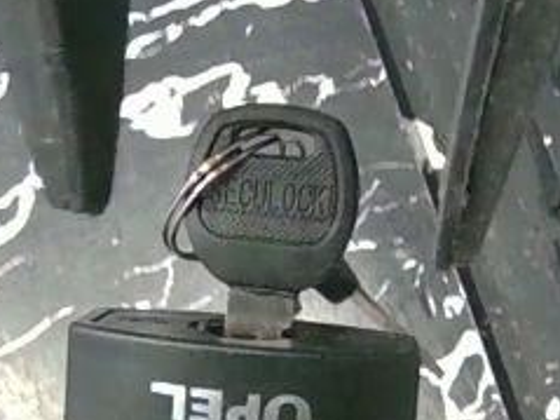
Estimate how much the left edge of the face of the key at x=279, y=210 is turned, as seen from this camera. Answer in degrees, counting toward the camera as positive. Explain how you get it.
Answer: Normal (right, down, forward): [-0.01, -0.13, -0.99]
Result: -1
